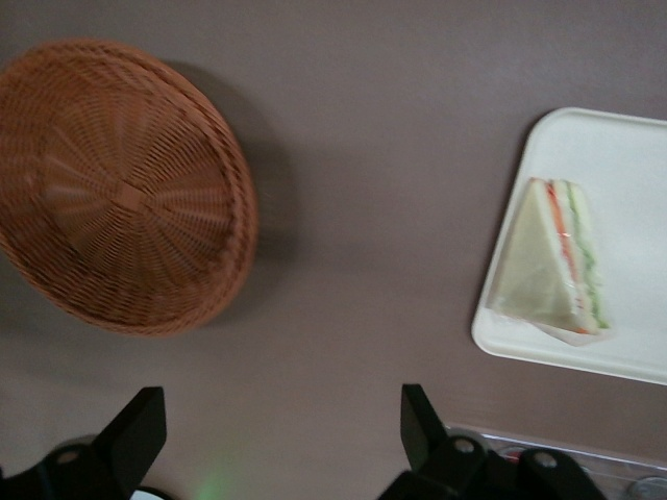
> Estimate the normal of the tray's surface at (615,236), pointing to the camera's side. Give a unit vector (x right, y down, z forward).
(-0.11, 0.33, -0.94)
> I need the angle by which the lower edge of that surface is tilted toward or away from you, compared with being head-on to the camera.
20° away.
